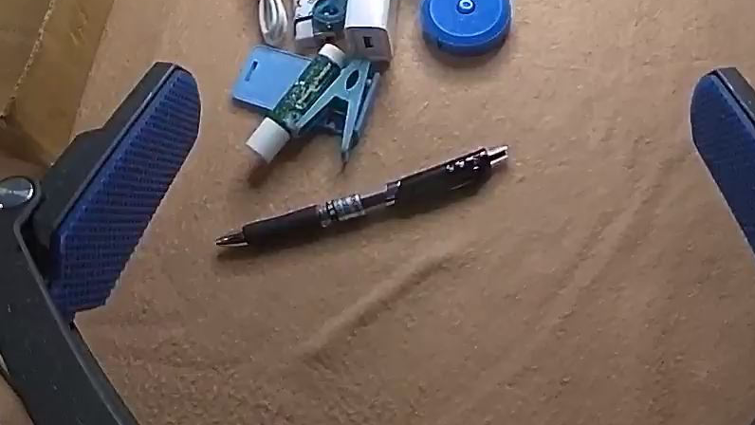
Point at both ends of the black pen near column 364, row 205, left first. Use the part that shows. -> column 216, row 242 and column 510, row 156
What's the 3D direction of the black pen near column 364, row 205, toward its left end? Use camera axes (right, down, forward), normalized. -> x=-0.95, y=0.31, z=0.04
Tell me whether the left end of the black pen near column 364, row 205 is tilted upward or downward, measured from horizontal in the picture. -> Down
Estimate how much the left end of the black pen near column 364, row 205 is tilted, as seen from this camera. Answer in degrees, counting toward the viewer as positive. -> -3
